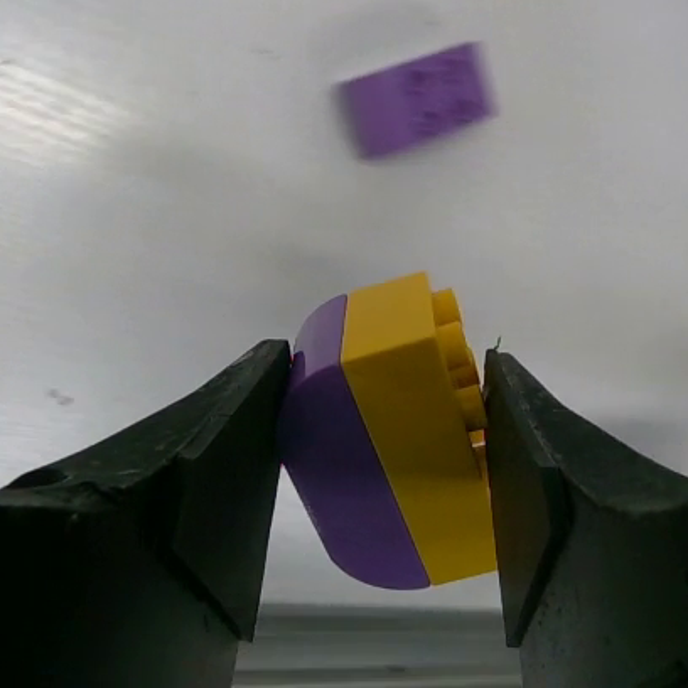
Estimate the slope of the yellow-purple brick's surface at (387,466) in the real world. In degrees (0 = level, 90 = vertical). 29 deg
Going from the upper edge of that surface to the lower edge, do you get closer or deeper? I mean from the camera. Deeper
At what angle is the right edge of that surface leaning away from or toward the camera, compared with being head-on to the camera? Toward by 2 deg
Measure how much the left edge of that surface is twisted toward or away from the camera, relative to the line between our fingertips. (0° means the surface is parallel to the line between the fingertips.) Toward by 1 deg
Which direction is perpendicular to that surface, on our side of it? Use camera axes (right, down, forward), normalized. (-0.08, 0.53, -0.85)
